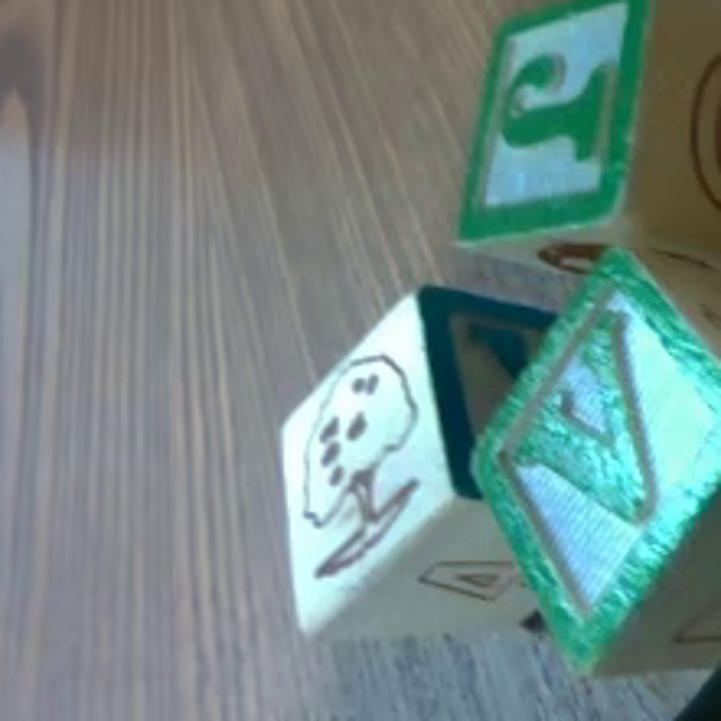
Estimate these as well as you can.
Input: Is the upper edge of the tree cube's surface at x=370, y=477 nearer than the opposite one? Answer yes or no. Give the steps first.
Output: Normal (right, down, forward): [-0.87, -0.18, -0.47]
Result: no
